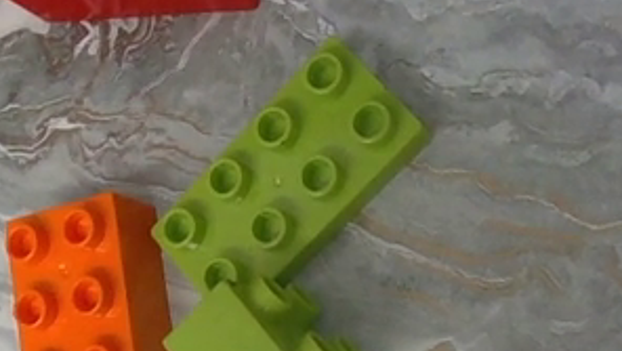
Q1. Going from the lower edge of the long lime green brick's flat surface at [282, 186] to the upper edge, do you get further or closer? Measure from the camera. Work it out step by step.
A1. Normal (right, down, forward): [-0.34, -0.19, -0.92]
Result: Further.

